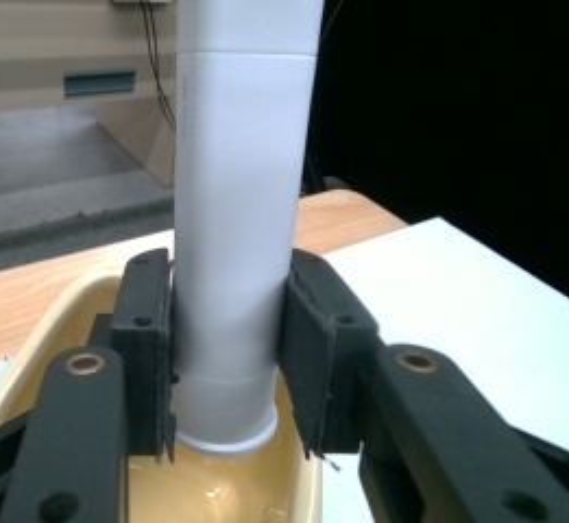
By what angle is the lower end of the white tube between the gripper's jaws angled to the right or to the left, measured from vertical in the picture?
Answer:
4 degrees to the left.
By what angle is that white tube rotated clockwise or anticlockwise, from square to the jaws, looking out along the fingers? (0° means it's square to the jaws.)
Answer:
1 degree clockwise.
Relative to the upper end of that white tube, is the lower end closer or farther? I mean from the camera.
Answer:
Farther.
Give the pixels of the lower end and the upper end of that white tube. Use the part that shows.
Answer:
219,452 and 247,0
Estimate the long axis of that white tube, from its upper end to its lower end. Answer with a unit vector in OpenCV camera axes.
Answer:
[-0.09, 0.94, 0.33]
